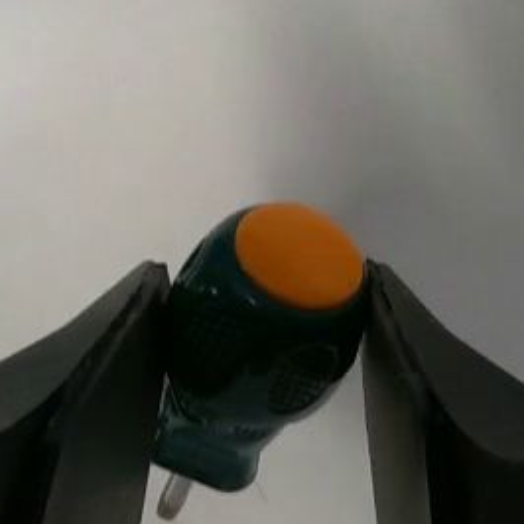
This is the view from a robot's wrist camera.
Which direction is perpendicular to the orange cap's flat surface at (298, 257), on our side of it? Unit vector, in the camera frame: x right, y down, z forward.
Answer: [0.24, -0.56, -0.79]
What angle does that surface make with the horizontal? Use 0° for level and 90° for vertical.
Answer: 77 degrees
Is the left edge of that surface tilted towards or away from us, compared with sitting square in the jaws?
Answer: towards us
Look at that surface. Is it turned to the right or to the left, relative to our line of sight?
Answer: to the right
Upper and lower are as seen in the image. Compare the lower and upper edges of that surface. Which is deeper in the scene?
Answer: the upper edge
